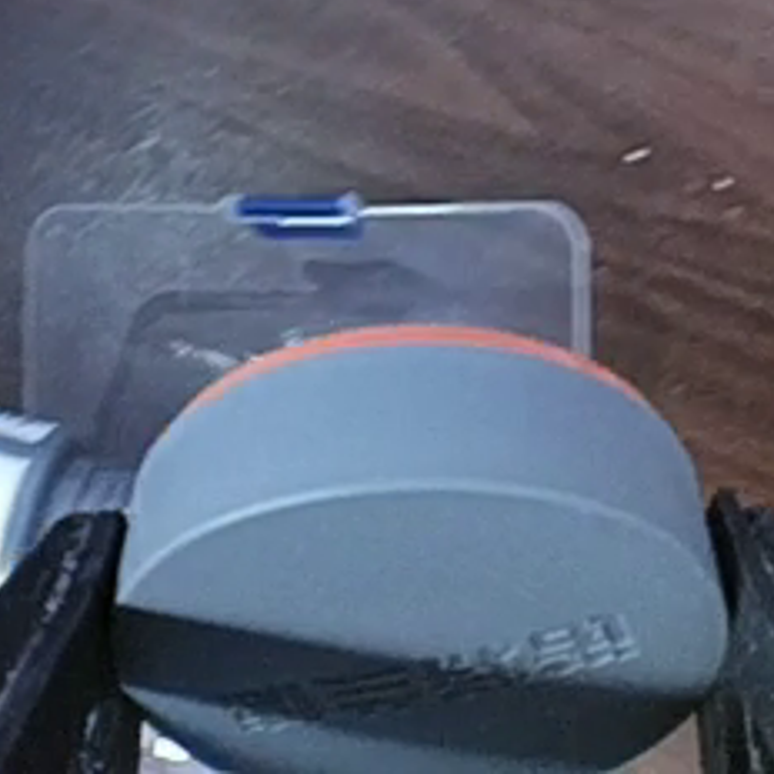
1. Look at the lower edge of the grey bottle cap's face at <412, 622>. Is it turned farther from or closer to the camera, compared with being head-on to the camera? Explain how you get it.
Normal (right, down, forward): (0.01, 0.59, -0.80)
Result: farther
